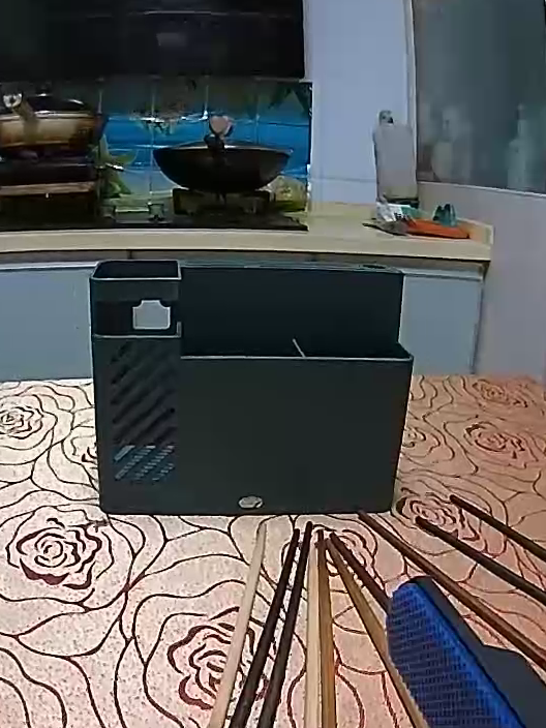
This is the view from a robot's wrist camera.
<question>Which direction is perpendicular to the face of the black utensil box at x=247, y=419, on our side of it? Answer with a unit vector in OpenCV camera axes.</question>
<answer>x=0.13, y=0.31, z=-0.94</answer>
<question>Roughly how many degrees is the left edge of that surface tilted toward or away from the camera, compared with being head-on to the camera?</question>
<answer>Toward by 6 deg</answer>
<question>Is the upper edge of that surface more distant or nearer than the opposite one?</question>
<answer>Nearer</answer>
